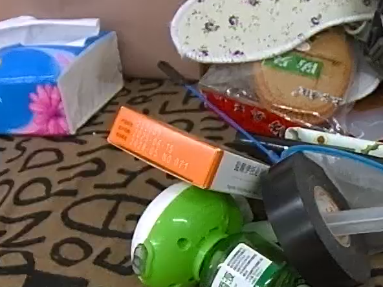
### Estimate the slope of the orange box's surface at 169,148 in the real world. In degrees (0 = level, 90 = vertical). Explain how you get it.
Normal (right, down, forward): x=-0.49, y=-0.15, z=-0.86
Up: x=-0.11, y=-0.83, z=-0.55
Result: 50 degrees

